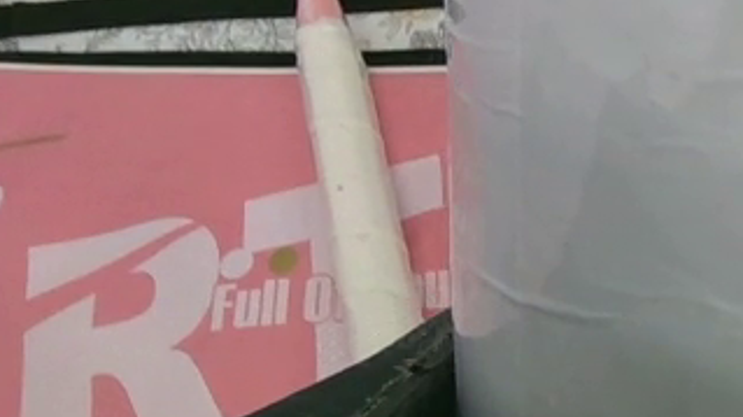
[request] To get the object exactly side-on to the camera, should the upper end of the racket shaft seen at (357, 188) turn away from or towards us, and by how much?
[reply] Turn it 33° towards us.
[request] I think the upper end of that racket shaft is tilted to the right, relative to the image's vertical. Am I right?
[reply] No.
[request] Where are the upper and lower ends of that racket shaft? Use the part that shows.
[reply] (325, 19) and (389, 353)
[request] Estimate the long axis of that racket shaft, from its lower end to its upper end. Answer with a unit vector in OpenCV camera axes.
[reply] (-0.16, -0.85, 0.50)
